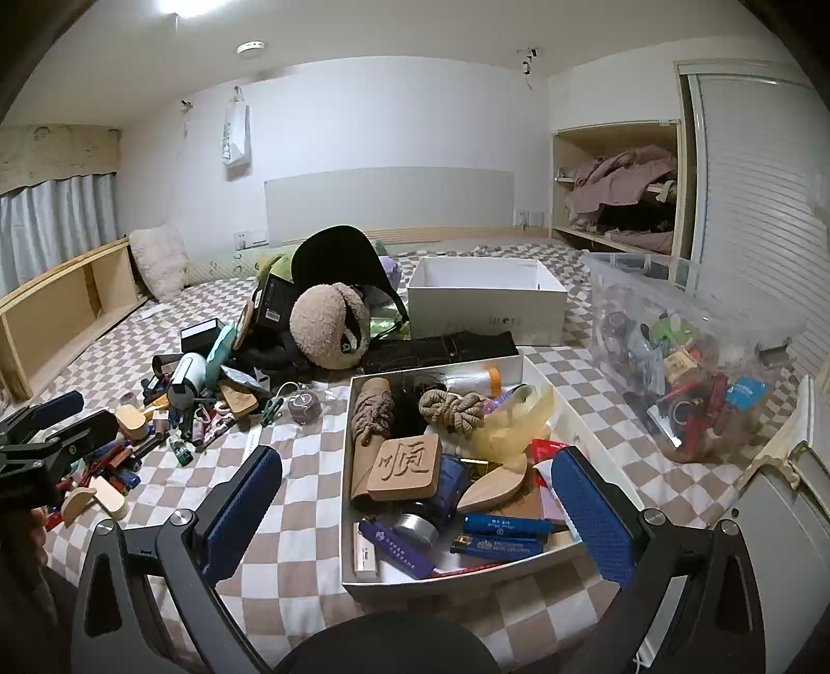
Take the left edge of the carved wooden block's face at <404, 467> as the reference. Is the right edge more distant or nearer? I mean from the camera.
Nearer.
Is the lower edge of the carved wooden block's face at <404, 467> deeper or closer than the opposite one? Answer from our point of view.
Closer.
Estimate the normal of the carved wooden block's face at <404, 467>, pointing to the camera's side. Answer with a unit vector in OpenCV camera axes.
(-0.29, -0.91, -0.31)
